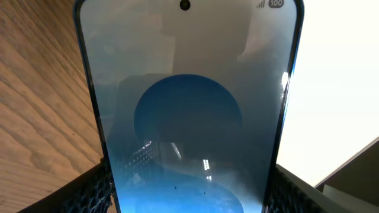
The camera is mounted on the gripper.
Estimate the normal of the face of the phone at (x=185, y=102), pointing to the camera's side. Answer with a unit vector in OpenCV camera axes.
[-0.08, 0.36, -0.93]
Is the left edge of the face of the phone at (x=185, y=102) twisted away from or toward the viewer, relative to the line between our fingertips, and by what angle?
away by 4°
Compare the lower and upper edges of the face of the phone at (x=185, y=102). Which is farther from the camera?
lower
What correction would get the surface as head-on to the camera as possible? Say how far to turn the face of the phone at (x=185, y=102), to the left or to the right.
turn it right by 6°
